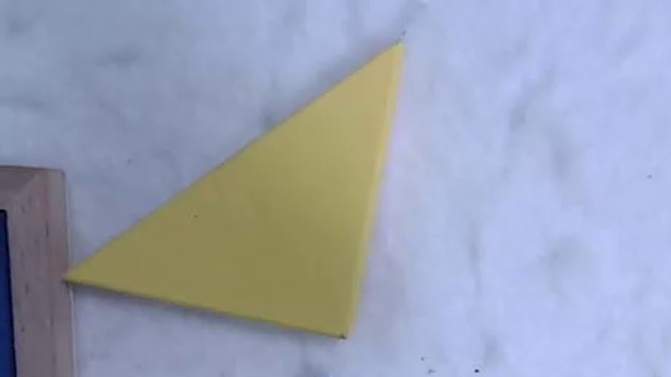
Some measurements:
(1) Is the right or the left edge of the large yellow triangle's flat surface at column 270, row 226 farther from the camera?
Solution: The left edge
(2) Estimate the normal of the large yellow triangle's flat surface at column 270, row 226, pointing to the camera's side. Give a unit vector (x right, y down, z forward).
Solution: (-0.15, -0.05, -0.99)
